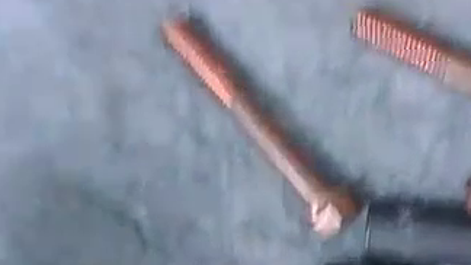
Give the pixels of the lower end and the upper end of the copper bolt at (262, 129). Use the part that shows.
(345, 225) and (168, 19)
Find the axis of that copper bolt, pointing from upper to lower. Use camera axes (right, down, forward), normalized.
x=0.63, y=0.74, z=-0.26
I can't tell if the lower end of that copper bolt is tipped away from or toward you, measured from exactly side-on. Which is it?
toward
